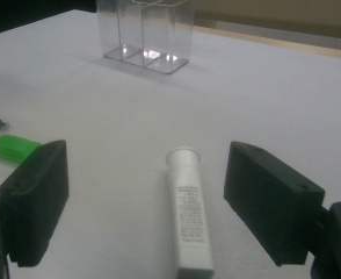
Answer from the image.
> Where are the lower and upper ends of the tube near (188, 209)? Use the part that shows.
(196, 278) and (180, 148)
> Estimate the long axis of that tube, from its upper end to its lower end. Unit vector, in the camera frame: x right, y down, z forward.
[0.06, 0.67, -0.74]
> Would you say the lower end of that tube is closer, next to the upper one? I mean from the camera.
yes
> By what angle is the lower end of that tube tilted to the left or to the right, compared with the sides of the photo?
7° to the right
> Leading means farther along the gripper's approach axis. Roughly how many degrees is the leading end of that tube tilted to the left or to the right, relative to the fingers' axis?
5° to the right
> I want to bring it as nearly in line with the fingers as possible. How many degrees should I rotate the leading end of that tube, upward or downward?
turn it 25° downward
